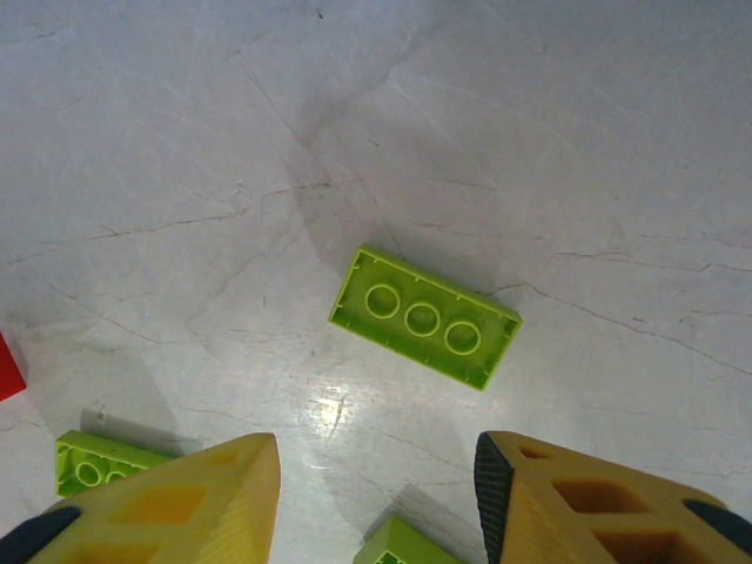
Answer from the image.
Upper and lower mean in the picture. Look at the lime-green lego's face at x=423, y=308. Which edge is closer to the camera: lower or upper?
upper
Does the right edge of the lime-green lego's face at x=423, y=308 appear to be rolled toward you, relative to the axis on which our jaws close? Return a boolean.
true
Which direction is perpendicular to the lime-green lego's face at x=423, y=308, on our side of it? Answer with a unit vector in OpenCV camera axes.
x=-0.18, y=0.24, z=-0.95
